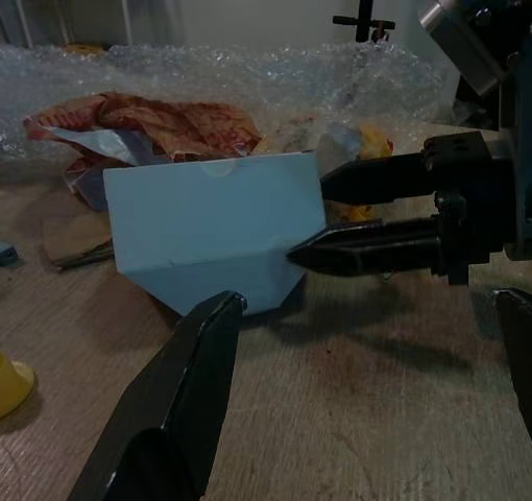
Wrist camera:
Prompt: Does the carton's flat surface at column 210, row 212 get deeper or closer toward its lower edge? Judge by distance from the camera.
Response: Closer.

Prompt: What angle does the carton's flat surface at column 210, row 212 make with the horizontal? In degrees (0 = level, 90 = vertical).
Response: 46°.

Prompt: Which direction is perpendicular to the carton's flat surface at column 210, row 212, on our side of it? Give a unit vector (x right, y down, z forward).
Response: (0.04, -0.12, -0.99)

